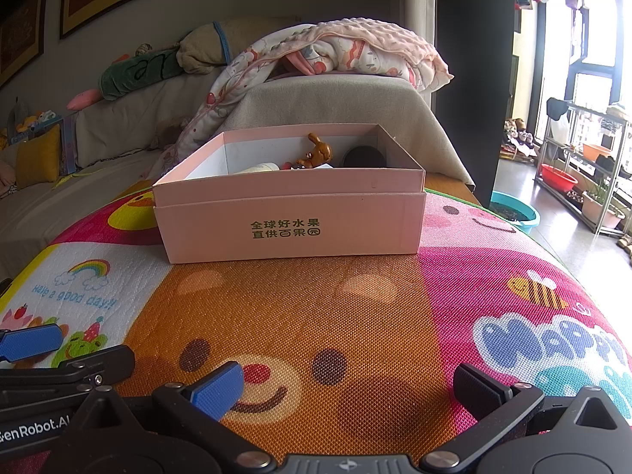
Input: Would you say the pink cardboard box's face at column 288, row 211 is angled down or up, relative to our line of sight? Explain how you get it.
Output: Normal (right, down, forward): x=-0.01, y=0.46, z=-0.89
Result: down
